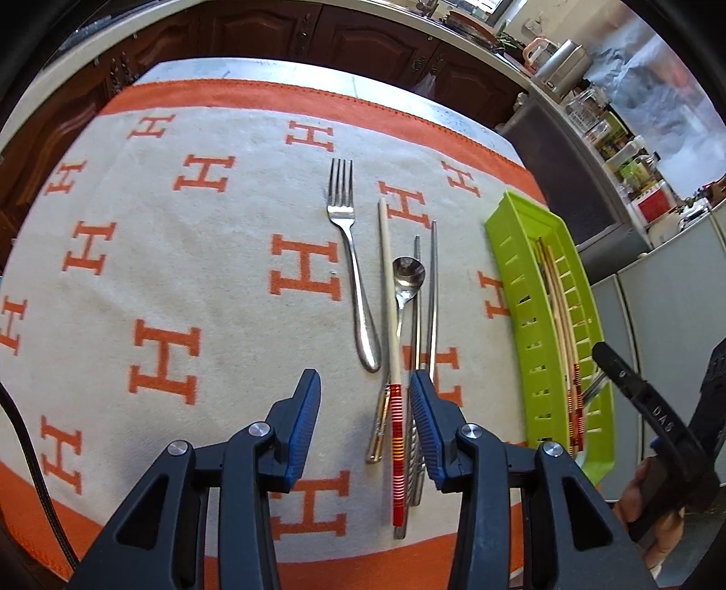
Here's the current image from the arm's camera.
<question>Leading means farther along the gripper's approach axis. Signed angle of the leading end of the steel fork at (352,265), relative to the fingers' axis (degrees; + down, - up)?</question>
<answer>-56</answer>
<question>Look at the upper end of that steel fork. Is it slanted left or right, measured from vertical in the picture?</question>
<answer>Left</answer>
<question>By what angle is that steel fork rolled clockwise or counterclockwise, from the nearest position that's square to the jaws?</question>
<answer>13° counterclockwise</answer>
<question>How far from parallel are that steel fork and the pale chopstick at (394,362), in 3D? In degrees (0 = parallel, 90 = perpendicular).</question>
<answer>12°</answer>
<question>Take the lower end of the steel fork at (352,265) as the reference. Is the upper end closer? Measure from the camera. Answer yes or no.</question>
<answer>No</answer>
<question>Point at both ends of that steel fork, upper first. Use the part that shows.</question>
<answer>(331,158) and (373,372)</answer>
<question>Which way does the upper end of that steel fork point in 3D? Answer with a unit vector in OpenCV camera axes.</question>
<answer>[-0.19, -0.92, 0.35]</answer>
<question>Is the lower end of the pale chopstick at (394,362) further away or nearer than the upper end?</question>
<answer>Nearer</answer>
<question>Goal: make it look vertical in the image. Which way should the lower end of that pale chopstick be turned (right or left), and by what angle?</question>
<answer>Turn it 3° left</answer>
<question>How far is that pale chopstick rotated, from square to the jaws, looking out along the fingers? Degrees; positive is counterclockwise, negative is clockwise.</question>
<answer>1</answer>
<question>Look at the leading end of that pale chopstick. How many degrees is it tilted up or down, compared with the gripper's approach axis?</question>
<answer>50° up</answer>
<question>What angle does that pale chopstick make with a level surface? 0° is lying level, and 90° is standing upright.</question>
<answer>4°</answer>
